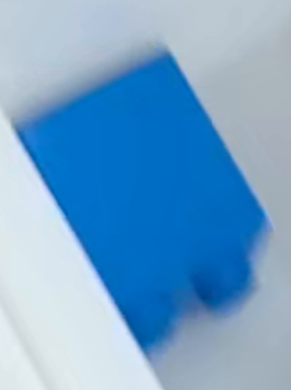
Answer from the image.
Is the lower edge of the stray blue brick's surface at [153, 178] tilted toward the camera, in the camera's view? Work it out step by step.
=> Normal (right, down, forward): x=0.19, y=-0.61, z=-0.77
Result: Yes
